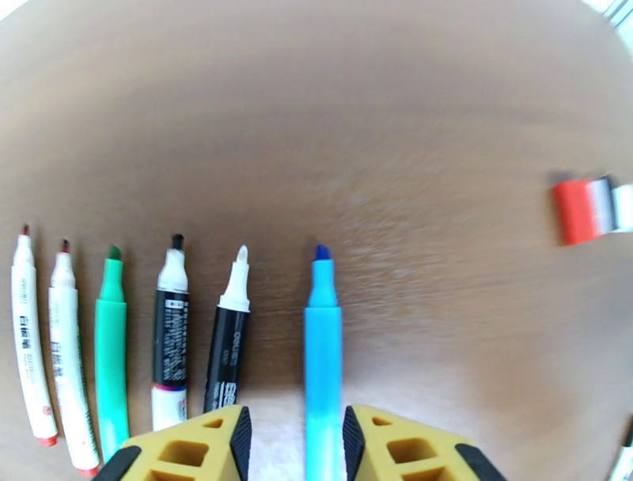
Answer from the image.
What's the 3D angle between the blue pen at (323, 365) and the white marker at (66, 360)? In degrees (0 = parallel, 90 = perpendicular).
4°
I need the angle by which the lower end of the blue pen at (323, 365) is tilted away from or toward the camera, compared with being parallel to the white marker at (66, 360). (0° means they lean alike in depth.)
1° away from the camera
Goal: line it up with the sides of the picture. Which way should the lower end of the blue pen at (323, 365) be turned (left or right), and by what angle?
0°
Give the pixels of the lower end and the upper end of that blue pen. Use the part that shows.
(321, 480) and (322, 244)
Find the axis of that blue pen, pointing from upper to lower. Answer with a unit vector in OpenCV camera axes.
[0.01, 0.98, -0.18]
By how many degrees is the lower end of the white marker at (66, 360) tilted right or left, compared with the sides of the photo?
7° right
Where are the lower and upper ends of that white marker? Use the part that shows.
(91, 477) and (63, 239)
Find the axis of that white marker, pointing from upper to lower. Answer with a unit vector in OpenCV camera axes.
[0.08, 0.98, -0.20]
